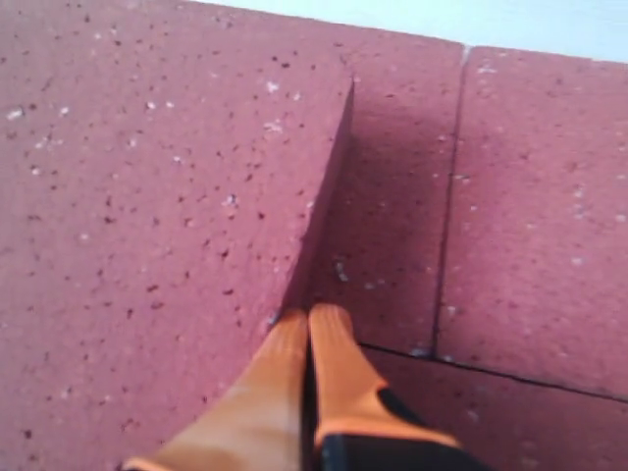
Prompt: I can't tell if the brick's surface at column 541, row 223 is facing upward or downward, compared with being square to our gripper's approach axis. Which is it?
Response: Up.

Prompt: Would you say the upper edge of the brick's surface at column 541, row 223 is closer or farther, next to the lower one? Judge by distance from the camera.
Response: Farther.

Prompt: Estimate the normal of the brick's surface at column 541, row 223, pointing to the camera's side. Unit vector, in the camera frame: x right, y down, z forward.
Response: [-0.08, -0.26, -0.96]

